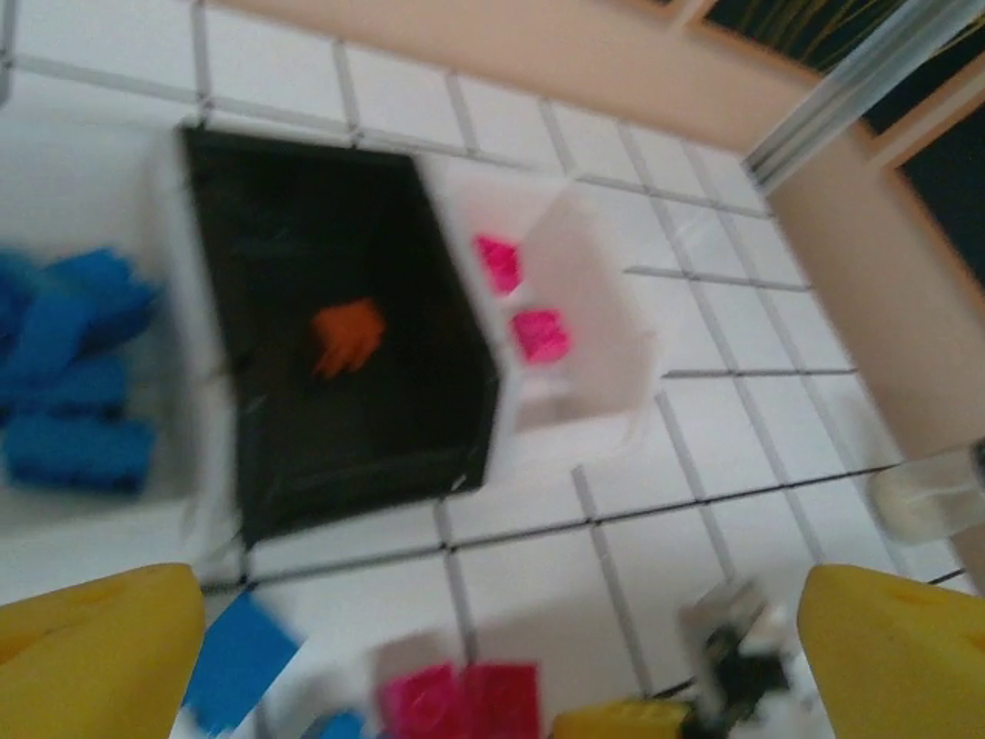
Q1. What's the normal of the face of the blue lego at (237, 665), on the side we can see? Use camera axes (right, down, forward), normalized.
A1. [0.46, -0.46, -0.76]

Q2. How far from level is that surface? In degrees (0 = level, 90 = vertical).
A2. 1 degree

